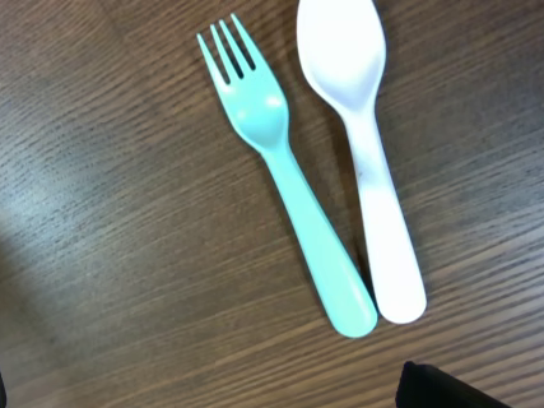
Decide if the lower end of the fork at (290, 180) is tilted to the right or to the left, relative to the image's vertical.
To the right.

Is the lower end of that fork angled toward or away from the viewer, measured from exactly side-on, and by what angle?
Away from the viewer by 12 degrees.

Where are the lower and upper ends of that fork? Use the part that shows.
(363, 335) and (214, 23)

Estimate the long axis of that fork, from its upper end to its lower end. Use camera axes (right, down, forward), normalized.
x=0.43, y=0.88, z=0.22

